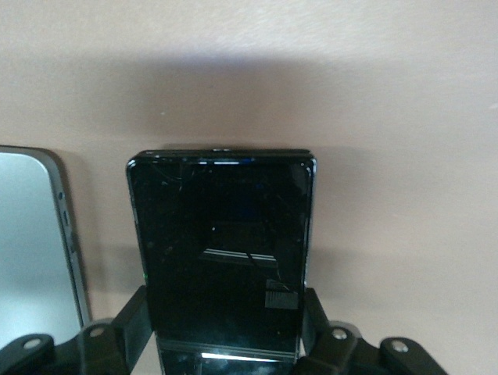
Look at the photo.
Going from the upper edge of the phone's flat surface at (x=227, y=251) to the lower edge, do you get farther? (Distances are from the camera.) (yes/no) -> yes
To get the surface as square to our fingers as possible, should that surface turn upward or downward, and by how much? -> turn it upward by 13°
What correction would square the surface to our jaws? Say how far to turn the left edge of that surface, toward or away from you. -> turn it toward me by 4°
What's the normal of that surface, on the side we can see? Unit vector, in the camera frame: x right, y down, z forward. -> x=-0.07, y=0.34, z=-0.94
